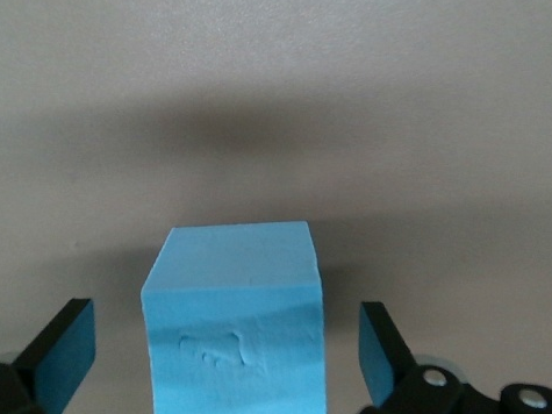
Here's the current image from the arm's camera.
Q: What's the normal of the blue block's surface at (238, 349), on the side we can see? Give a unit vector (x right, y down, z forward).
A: [0.03, 0.28, -0.96]
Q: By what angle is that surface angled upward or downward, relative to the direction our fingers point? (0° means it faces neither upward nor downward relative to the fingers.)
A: down by 3°
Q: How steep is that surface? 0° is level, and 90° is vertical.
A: 3°
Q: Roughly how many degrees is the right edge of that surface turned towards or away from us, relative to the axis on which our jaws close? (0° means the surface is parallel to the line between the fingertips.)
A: towards by 1°
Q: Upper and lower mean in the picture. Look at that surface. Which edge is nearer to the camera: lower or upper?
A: upper
